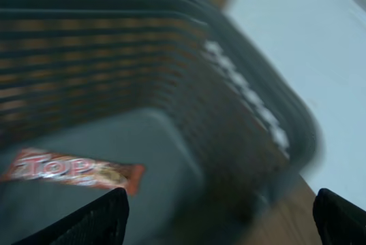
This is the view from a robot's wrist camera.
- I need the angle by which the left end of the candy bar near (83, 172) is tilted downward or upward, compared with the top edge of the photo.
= upward by 9°
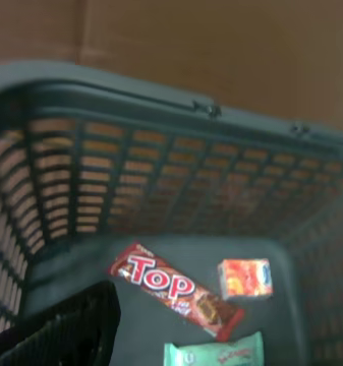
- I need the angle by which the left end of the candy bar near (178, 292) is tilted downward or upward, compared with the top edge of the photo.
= upward by 33°
